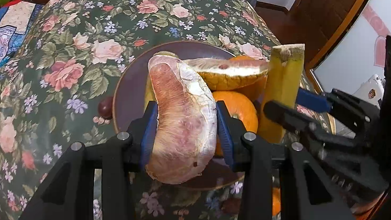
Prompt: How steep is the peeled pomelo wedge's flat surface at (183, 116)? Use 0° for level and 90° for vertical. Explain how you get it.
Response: Normal (right, down, forward): (-0.19, -0.33, -0.92)
Up: (0.29, -0.40, -0.87)
Result: 28°

